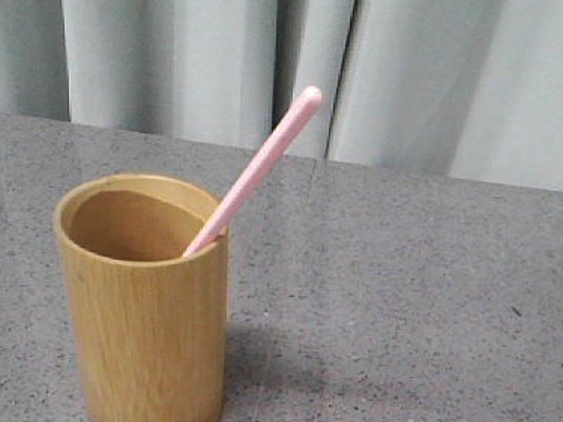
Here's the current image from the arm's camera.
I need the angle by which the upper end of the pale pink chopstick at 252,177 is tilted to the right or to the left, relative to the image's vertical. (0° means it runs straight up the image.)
Right by 38 degrees
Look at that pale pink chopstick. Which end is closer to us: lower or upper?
Upper
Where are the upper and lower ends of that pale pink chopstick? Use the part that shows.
319,89 and 187,260
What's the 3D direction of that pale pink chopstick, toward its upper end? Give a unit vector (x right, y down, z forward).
x=0.52, y=-0.59, z=-0.62
